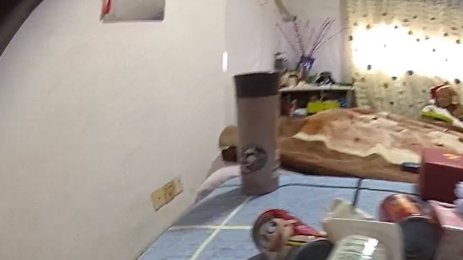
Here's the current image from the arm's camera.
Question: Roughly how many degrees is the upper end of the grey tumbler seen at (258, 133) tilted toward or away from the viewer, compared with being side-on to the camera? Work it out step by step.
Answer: Ends: upper (260, 71); lower (259, 196)
Axis, lower to upper (right, down, forward): [-0.07, -0.99, -0.13]
Result: 9 degrees toward

